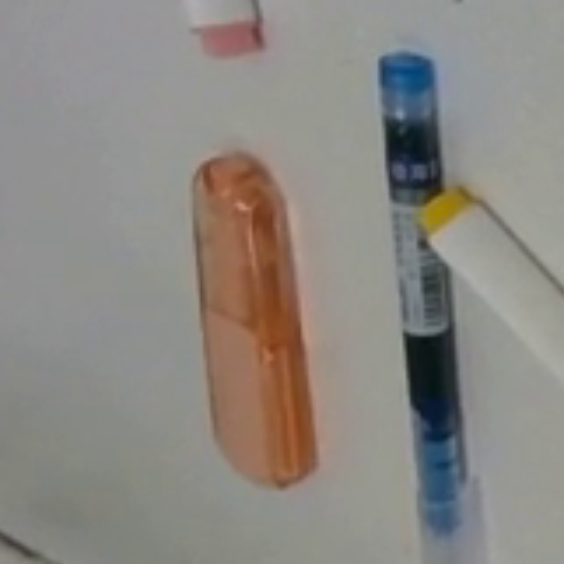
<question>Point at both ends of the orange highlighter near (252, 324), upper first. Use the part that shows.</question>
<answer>(233, 155) and (271, 486)</answer>
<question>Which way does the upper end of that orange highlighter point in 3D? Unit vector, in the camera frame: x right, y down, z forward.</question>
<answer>[-0.05, -0.91, -0.42]</answer>
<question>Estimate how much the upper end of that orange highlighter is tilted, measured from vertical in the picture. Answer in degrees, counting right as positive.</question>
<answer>-7</answer>
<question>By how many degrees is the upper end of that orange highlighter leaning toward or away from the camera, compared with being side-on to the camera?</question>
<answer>27 degrees toward</answer>
